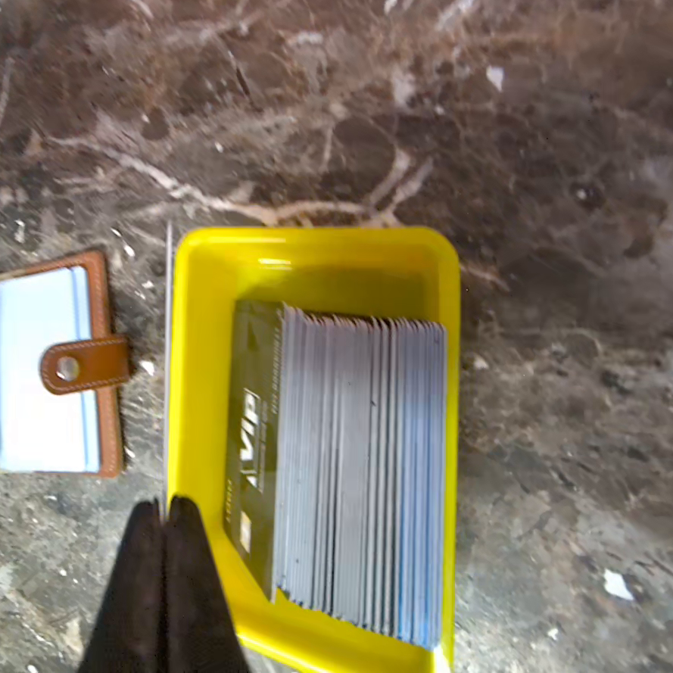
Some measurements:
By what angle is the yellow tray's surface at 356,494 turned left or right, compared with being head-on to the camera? Left by 12 degrees
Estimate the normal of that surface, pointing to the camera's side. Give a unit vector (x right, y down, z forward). x=-0.22, y=0.05, z=-0.97
